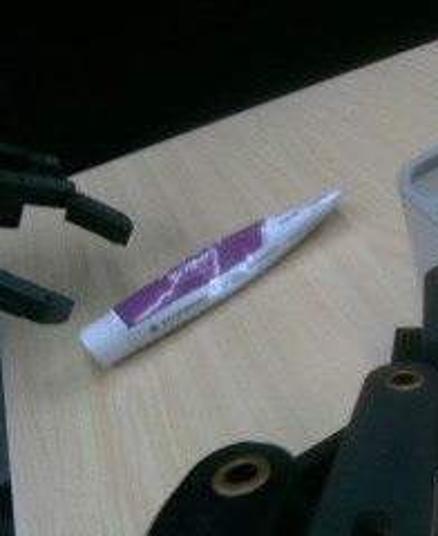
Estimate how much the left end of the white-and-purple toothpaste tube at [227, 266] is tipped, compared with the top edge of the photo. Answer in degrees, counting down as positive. 32
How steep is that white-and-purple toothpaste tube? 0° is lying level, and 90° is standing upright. 1°.
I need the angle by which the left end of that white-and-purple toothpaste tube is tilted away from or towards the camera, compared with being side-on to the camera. Towards by 7°.
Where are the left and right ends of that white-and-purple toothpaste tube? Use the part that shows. [90, 352] and [342, 193]
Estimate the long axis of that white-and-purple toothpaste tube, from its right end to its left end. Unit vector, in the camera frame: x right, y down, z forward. x=-0.82, y=0.56, z=-0.09
